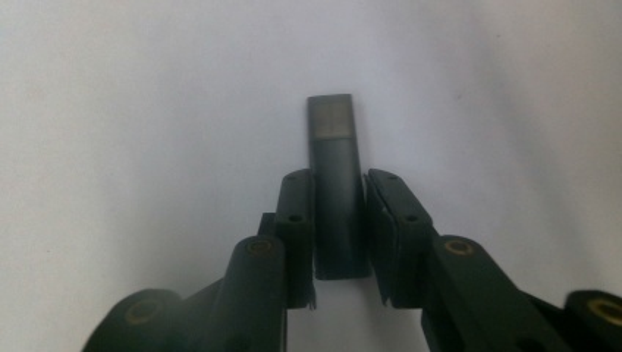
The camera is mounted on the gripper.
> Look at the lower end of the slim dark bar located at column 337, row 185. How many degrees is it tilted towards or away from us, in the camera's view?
6 degrees towards us.
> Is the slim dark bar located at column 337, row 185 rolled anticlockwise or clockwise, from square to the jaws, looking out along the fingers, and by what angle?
5 degrees anticlockwise.
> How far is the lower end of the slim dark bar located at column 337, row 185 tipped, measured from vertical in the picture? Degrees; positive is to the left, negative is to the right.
-5
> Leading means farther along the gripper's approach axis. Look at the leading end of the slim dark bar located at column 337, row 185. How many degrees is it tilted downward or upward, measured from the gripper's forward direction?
64 degrees upward.
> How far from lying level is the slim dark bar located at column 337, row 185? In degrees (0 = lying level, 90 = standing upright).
1 degree.
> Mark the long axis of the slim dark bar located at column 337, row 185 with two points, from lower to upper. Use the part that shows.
column 344, row 278 and column 330, row 95
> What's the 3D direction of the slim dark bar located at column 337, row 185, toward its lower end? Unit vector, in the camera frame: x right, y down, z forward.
x=0.07, y=0.99, z=-0.13
